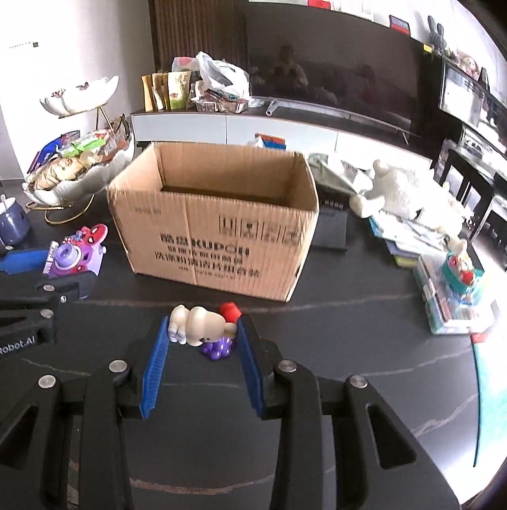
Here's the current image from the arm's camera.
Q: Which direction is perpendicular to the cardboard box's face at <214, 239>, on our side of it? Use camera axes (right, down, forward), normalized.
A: (-0.14, 0.72, -0.68)
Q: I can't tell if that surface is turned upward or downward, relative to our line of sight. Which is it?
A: downward
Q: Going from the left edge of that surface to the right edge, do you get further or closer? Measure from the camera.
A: closer
